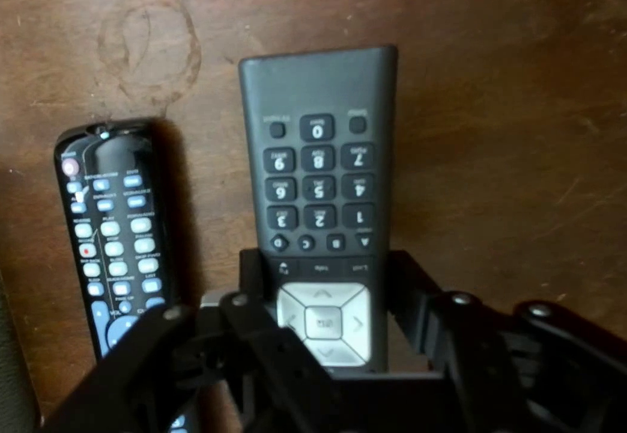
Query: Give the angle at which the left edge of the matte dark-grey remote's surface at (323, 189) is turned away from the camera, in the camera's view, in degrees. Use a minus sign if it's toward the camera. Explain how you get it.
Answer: Normal (right, down, forward): (-0.03, 0.28, -0.96)
Result: 1
